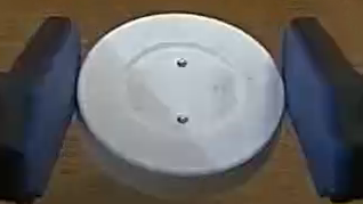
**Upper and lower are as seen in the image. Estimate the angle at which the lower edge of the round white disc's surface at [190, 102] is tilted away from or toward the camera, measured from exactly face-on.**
toward the camera by 33 degrees

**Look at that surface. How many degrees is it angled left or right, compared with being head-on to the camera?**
left by 1 degree

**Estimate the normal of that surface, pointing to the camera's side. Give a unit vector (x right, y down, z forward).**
x=-0.02, y=-0.54, z=-0.84

